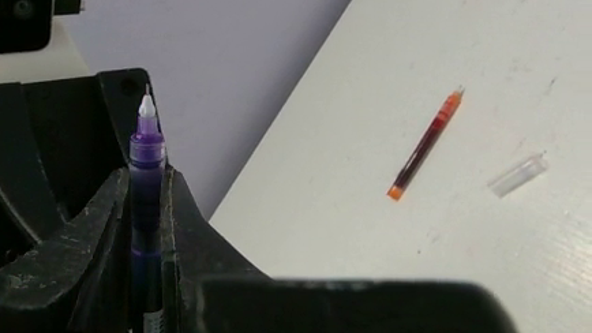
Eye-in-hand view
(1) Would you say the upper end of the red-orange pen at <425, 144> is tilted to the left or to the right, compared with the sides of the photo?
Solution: right
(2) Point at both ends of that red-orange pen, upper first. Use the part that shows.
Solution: <461, 88> and <391, 198>
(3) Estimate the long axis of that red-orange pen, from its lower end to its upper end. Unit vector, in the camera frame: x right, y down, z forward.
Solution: [0.53, -0.85, 0.00]
